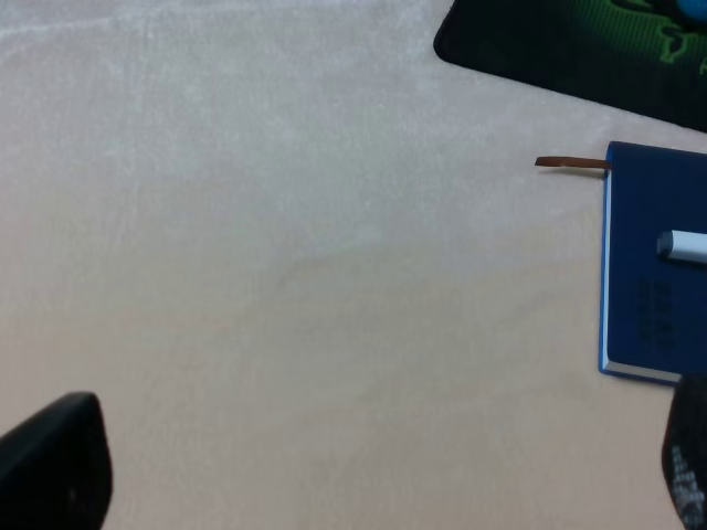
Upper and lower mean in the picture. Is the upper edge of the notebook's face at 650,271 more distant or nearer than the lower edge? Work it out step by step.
Normal (right, down, forward): [-0.04, -0.51, -0.86]
Result: more distant
